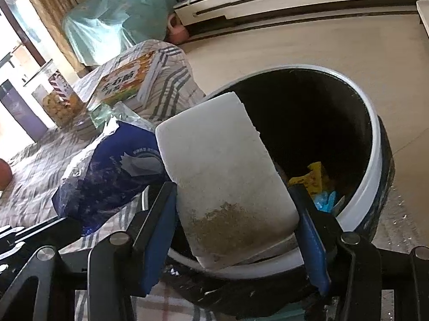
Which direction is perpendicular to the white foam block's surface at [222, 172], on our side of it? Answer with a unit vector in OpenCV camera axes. (-0.30, -0.39, -0.87)
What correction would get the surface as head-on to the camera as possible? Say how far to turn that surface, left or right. Turn it right by 17°
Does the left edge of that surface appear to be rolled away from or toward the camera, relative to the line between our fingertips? Away
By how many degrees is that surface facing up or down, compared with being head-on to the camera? Up by 21°
